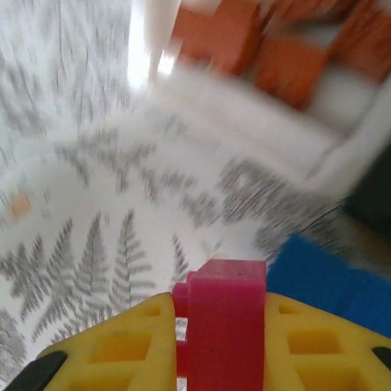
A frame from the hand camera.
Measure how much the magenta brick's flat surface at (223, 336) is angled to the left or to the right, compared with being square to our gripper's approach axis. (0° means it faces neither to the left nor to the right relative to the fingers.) 7° to the left
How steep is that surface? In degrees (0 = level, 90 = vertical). 12°
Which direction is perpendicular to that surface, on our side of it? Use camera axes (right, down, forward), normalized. (-0.17, 0.02, -0.98)
